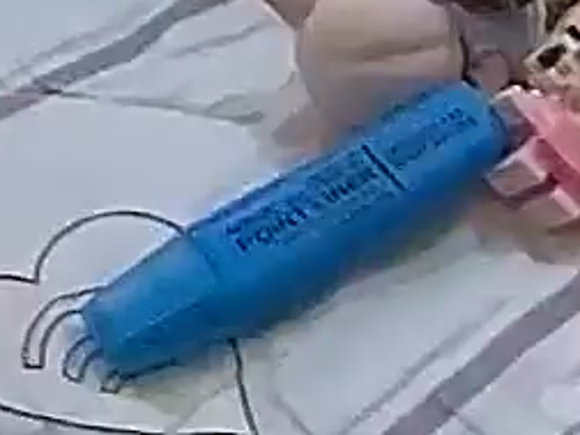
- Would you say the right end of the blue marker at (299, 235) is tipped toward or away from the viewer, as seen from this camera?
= Away
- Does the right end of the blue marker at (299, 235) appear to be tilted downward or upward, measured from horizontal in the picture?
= Up
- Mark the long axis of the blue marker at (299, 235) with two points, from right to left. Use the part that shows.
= (500, 106) and (93, 354)
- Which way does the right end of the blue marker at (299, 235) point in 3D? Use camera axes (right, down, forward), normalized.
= x=0.80, y=-0.51, z=0.31
